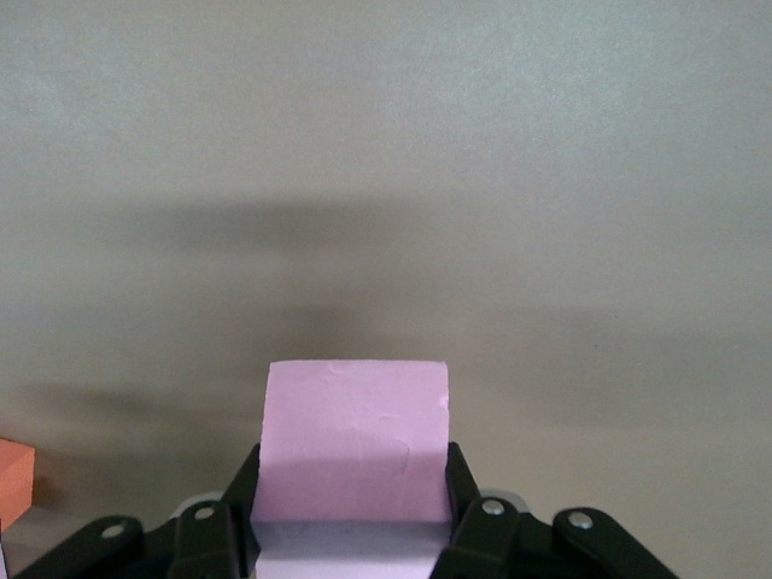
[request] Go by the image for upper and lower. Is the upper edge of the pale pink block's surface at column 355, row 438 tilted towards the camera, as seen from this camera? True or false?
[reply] false
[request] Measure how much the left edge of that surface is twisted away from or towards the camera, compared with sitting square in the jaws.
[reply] 0°
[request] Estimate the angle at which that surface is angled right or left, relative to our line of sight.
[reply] left by 4°
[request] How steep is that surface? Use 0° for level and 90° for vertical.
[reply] 52°
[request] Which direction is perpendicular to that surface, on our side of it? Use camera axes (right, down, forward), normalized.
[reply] [-0.01, -0.56, -0.83]
